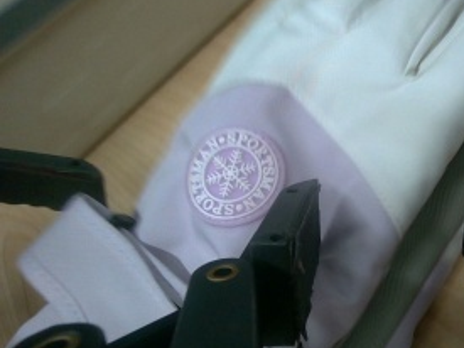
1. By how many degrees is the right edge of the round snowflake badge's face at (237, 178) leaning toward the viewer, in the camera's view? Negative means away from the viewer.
18
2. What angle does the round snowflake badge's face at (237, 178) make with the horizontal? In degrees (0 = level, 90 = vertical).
29 deg
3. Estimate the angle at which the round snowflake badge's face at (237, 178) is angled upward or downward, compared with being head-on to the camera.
upward by 12 deg
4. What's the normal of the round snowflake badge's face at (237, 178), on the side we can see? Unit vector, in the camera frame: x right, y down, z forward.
(-0.31, -0.21, -0.93)
